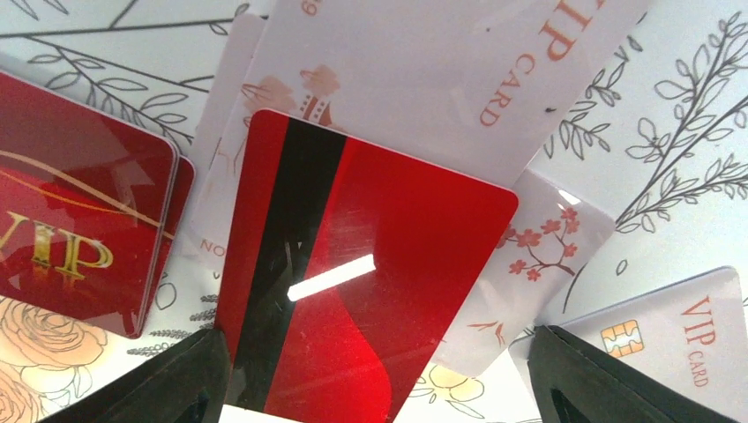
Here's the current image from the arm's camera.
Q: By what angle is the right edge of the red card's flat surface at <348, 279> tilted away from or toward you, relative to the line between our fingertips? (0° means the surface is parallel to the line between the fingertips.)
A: 1° away
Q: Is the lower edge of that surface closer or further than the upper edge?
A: Further
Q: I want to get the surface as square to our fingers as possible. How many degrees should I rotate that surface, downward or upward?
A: Turn it 1° up
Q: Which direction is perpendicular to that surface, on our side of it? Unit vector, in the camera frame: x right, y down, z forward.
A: (-0.01, 0.43, -0.90)
